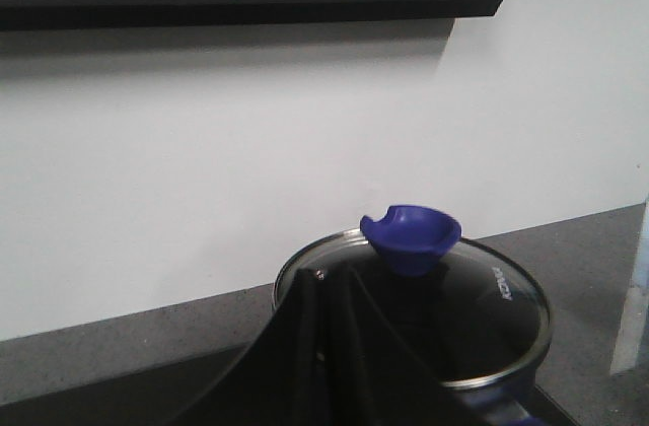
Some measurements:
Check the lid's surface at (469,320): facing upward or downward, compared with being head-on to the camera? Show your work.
Normal (right, down, forward): x=0.01, y=-0.91, z=-0.42
Result: Upward.
